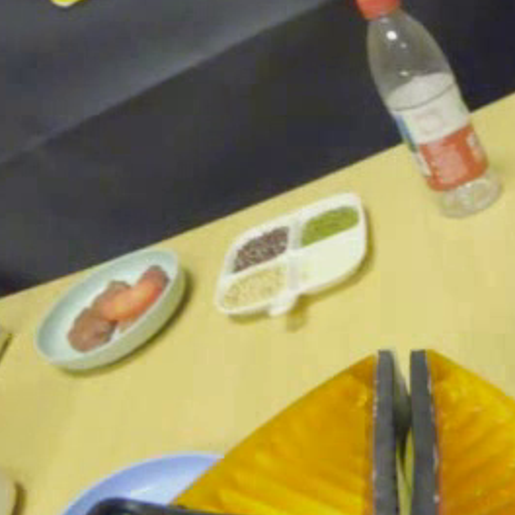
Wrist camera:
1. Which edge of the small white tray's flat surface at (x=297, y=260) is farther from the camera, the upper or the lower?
upper
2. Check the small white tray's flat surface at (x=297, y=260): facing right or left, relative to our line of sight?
left
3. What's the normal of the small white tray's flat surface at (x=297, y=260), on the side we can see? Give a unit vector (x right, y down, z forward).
[-0.51, -0.72, -0.47]
